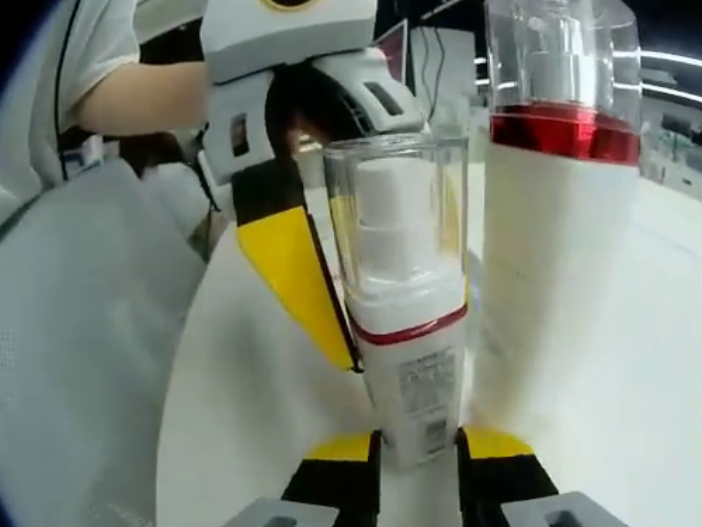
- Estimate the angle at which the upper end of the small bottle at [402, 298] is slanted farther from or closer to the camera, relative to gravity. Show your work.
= Ends: upper [375, 134]; lower [433, 462]
Axis, lower to upper (right, down, forward): [-0.22, -0.94, -0.28]
Up: [-0.18, -0.88, -0.44]
Result: Farther by 9 deg.
